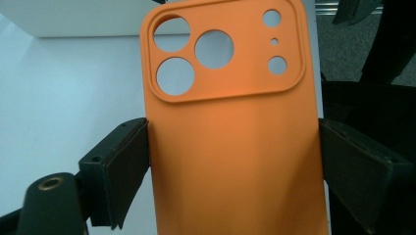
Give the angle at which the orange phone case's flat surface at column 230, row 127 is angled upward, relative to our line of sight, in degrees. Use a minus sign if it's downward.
-3

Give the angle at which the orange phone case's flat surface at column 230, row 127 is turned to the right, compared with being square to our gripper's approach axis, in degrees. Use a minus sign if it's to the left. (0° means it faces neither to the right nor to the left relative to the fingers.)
-4

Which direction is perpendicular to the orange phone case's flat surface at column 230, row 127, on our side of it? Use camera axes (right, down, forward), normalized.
(-0.07, 0.01, -1.00)

